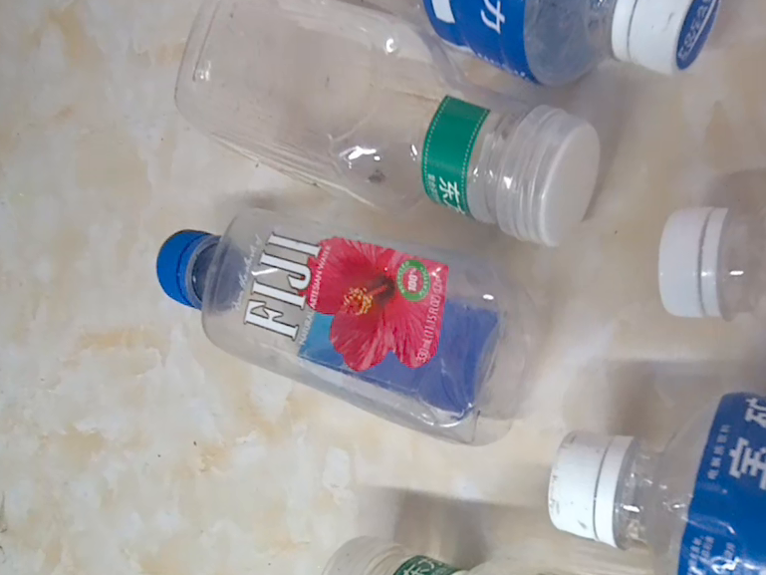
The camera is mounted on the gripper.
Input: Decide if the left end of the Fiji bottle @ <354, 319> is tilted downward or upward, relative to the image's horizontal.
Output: Upward.
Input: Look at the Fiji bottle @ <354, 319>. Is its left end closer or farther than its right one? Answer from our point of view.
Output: Farther.
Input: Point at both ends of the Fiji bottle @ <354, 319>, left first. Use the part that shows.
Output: <159, 253> and <526, 378>
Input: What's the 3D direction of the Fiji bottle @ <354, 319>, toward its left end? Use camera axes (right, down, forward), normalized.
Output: [-0.84, -0.24, 0.49]
